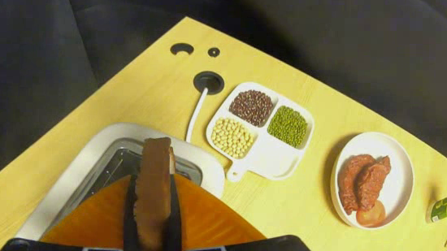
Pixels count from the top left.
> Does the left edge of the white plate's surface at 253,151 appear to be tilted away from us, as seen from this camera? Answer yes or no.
no
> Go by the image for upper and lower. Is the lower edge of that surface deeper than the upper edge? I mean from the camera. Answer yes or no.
no
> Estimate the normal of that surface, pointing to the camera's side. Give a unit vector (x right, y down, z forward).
(0.21, -0.46, -0.86)
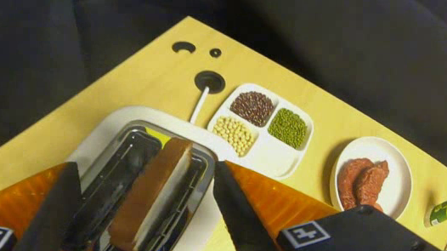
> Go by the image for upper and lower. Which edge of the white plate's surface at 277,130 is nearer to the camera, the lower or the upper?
lower
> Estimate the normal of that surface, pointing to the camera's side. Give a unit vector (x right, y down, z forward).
(0.28, -0.50, -0.82)
